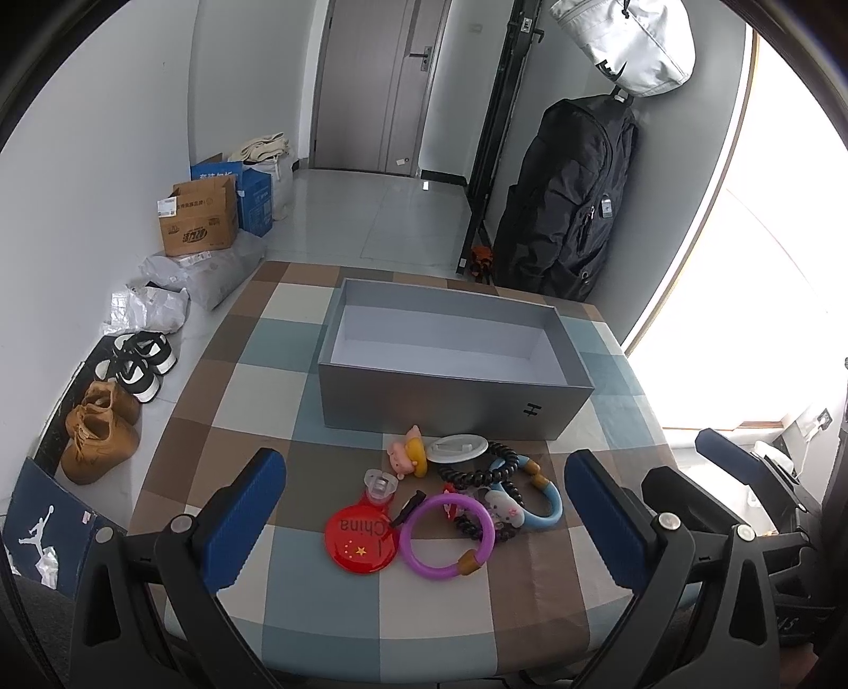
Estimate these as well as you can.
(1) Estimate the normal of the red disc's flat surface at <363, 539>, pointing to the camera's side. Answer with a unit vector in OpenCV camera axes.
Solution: [0.21, -0.75, -0.62]
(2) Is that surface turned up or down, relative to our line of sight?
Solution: Up.
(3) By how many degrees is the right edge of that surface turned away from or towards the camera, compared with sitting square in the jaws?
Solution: 11° away from the camera.
